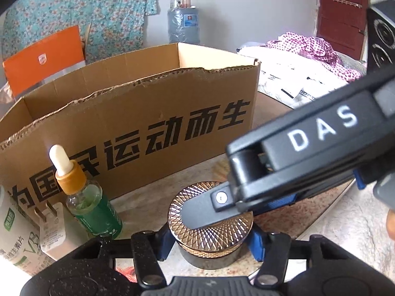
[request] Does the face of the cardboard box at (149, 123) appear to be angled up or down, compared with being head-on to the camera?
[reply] down
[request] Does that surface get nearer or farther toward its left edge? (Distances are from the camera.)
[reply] nearer
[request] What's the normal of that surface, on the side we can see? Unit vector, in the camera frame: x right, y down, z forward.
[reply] (0.47, 0.56, -0.68)
